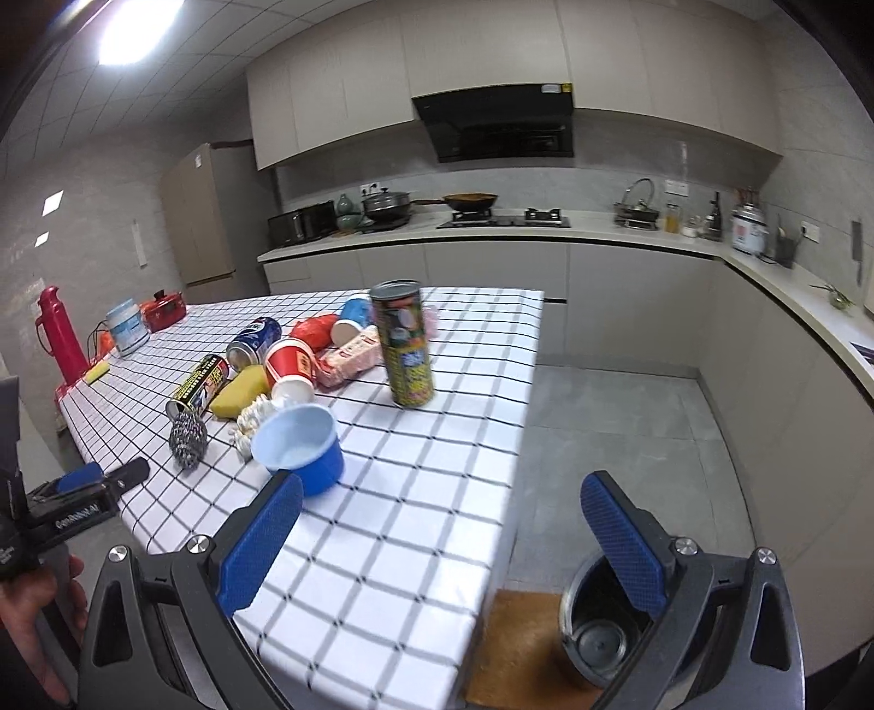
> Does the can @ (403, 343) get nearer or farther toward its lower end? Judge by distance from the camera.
Farther.
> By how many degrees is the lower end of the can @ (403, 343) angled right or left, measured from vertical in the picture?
11° right.
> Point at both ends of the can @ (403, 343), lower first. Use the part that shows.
(416, 406) and (391, 280)
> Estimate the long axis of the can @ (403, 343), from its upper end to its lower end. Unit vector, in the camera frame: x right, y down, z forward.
(0.13, 0.87, 0.48)
